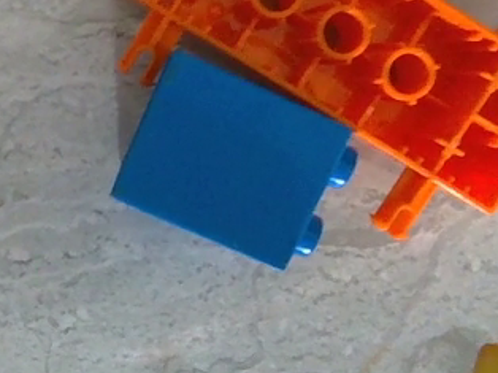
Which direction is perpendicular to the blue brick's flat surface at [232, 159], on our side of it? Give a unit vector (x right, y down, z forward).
[0.13, 0.19, -0.97]
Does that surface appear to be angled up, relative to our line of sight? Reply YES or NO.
NO
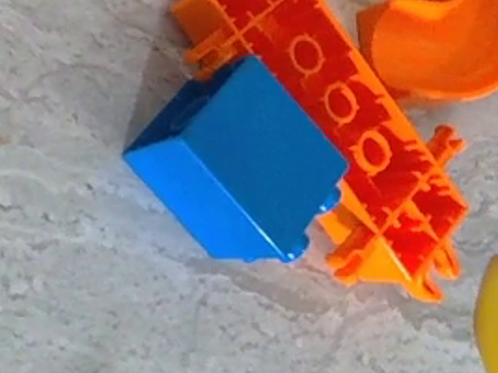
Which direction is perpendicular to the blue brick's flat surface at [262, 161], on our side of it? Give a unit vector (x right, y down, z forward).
[0.56, -0.11, -0.82]
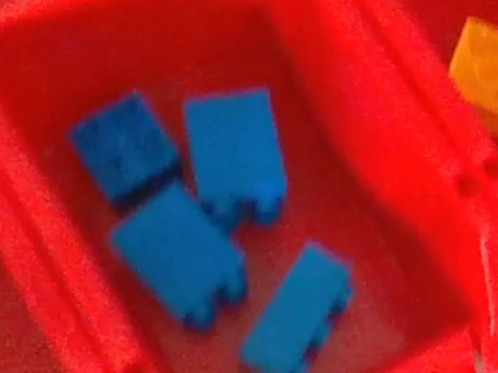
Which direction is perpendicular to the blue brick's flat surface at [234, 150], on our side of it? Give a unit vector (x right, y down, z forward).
[0.00, -0.36, -0.93]
